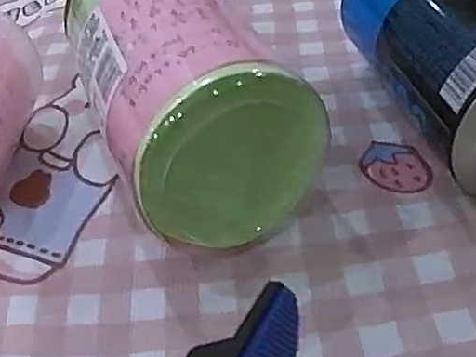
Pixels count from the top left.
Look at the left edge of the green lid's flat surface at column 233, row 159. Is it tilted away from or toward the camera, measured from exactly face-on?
toward

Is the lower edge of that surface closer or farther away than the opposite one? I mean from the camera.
farther away

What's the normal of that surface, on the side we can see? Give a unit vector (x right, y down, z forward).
(0.44, 0.53, -0.73)

